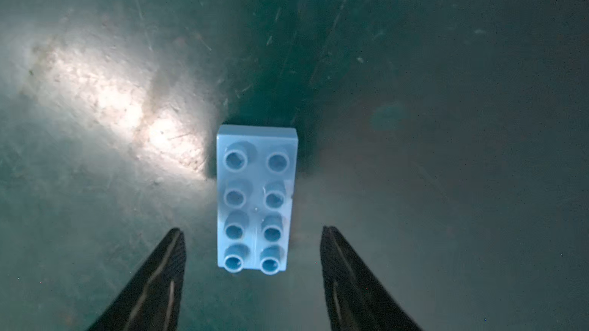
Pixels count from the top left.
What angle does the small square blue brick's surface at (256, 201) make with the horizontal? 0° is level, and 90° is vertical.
3 deg
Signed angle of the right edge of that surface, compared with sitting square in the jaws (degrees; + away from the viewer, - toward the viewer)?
2
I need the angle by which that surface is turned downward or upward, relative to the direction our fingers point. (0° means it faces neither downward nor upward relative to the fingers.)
upward by 10 deg
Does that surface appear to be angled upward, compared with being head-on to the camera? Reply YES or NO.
NO
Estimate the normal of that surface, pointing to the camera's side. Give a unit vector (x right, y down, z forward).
[0.21, 0.49, -0.85]
